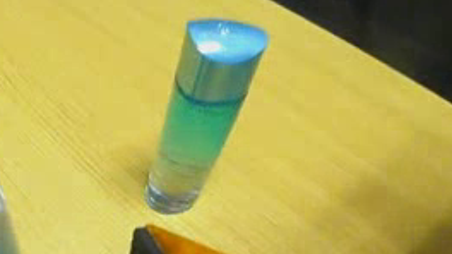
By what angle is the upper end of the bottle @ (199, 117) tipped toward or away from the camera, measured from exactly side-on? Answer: 45 deg toward the camera
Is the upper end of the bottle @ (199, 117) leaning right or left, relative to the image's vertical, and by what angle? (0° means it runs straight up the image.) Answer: 19 deg right
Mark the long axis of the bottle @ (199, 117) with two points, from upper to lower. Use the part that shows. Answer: (229, 20) and (163, 212)
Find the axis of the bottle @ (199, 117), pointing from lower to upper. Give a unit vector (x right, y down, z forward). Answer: x=0.24, y=-0.69, z=-0.68
